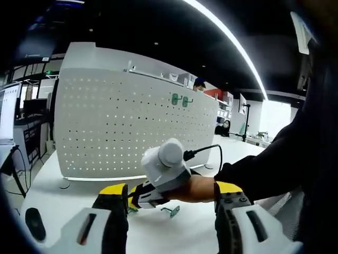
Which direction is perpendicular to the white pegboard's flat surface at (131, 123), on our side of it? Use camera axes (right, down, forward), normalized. [0.52, 0.18, -0.84]
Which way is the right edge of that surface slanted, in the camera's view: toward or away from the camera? away
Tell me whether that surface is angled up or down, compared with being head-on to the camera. down
